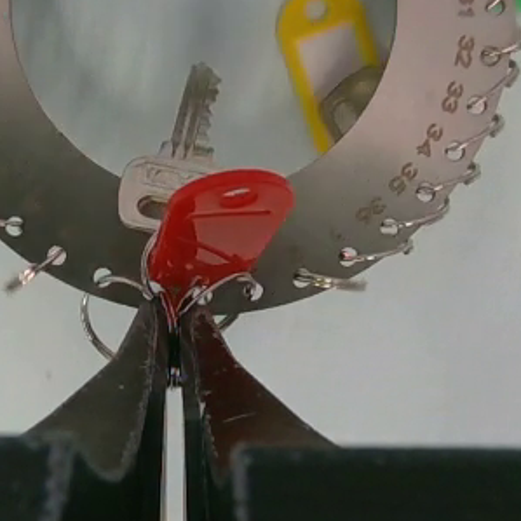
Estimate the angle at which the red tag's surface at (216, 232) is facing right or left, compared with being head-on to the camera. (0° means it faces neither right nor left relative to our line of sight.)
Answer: right by 8 degrees
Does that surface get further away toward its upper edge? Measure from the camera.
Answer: no
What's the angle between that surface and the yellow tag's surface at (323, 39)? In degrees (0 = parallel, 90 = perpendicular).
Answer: 34 degrees
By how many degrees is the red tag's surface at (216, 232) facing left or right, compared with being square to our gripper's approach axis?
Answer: right by 4 degrees
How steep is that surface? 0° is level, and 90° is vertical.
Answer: 27 degrees
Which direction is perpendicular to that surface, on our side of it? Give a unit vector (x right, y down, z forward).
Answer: (0.14, 0.73, -0.67)
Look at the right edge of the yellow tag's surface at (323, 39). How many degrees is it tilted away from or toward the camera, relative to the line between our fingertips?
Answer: toward by 7 degrees
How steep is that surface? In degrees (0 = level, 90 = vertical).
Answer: 7 degrees
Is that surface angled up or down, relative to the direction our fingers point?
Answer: up
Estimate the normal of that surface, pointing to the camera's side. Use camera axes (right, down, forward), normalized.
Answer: (-0.02, 0.25, -0.97)
